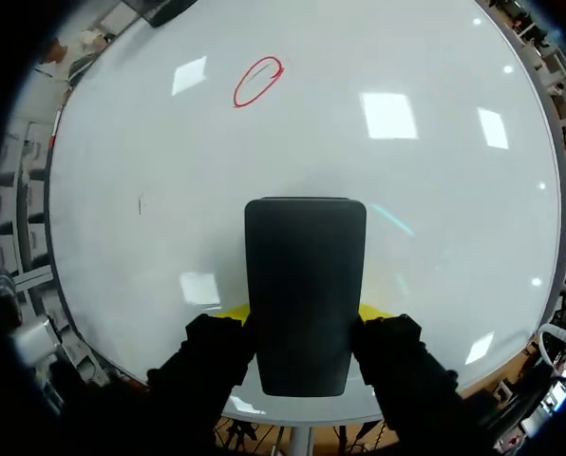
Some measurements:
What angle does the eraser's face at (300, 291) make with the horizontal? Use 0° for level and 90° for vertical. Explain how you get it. Normal (right, down, forward): (-0.11, 0.08, -0.99)
Up: (-0.18, 0.12, -0.98)
Result: 5 degrees
